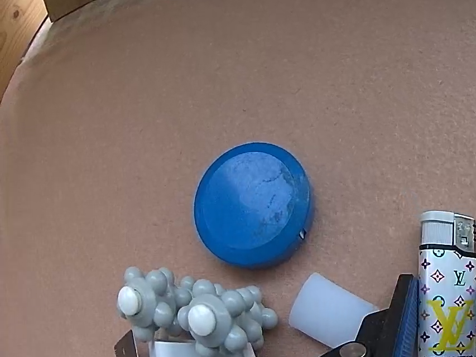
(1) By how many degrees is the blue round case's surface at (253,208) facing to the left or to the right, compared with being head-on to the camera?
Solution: 19° left
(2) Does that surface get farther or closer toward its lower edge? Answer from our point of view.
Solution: closer
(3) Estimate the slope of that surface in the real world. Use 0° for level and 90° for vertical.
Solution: 1°
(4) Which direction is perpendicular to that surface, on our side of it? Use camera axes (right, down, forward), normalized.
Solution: [-0.33, -0.39, -0.86]
